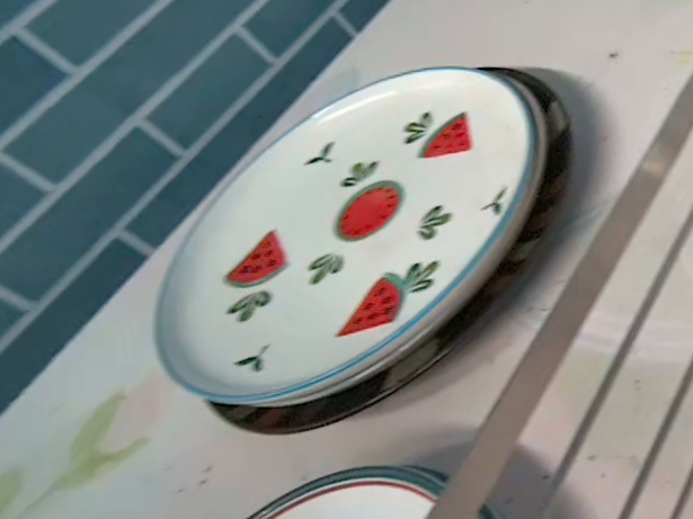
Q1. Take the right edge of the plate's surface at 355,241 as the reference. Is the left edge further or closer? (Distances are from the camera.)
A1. further

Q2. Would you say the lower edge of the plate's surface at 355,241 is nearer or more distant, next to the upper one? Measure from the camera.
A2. nearer

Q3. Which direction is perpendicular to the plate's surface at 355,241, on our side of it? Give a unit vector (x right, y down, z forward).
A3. (-0.60, -0.57, -0.57)

